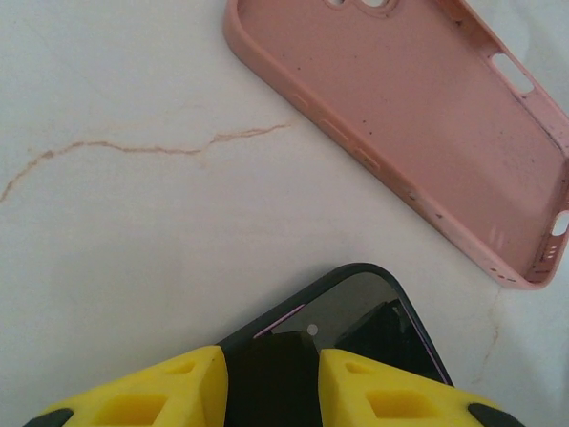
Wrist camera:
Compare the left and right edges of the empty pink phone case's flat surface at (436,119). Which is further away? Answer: Right.
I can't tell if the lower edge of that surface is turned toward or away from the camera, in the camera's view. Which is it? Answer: Toward.
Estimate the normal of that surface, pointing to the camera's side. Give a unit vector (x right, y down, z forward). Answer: [0.39, -0.14, -0.91]
